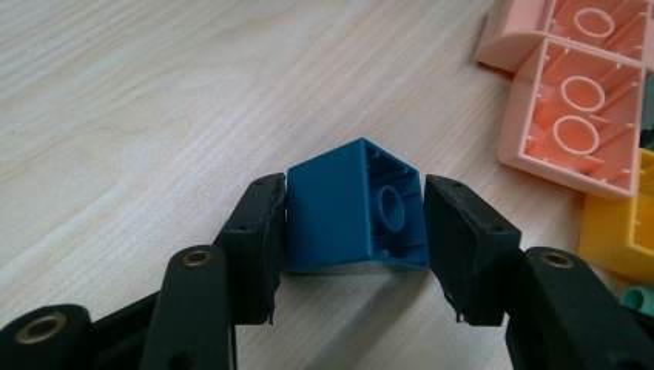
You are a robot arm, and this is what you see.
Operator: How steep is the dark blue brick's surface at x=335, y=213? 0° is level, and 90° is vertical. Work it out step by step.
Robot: Normal (right, down, forward): x=-0.65, y=-0.27, z=-0.71
Up: x=0.00, y=-0.35, z=-0.94
Result: 41°
